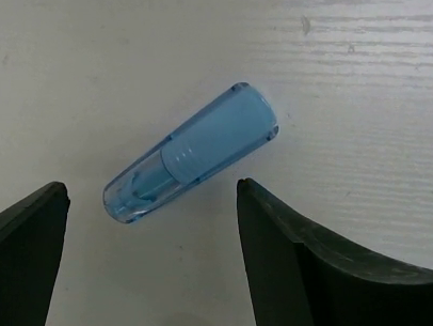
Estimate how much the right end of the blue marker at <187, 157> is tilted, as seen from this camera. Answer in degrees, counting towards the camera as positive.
17

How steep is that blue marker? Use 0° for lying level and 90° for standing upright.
3 deg.

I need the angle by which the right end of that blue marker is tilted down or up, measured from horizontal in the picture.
35 deg up.

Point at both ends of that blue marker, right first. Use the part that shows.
<266, 101> and <108, 213>

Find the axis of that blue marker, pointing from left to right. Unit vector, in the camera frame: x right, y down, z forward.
[0.80, -0.55, -0.23]

